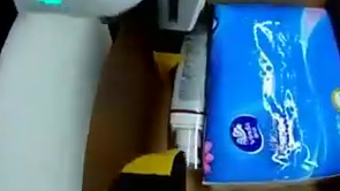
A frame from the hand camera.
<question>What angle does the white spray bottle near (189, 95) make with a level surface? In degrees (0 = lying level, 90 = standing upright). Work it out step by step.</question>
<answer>Ends: upper (197, 22); lower (187, 168)
Axis, lower to upper (right, down, forward): x=0.11, y=-0.93, z=0.34
Up: x=-0.20, y=-0.42, z=-0.88
Result: 4°</answer>
